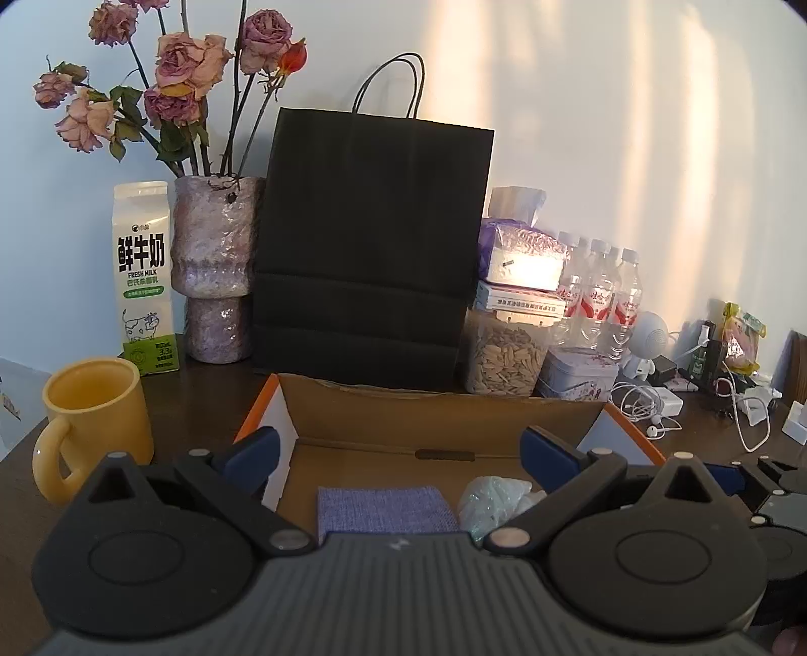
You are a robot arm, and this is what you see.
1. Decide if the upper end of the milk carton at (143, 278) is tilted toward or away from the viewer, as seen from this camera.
Toward.
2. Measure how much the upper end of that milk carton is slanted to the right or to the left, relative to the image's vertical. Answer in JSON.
{"direction": "left", "degrees": 4}
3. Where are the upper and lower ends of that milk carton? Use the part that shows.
(142, 182) and (155, 374)
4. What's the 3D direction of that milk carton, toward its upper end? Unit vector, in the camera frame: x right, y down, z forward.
x=0.09, y=-0.95, z=-0.31
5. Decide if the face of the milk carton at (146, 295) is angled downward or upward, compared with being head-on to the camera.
Down.
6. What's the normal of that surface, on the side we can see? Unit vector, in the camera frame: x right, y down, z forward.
x=0.66, y=0.31, z=-0.69
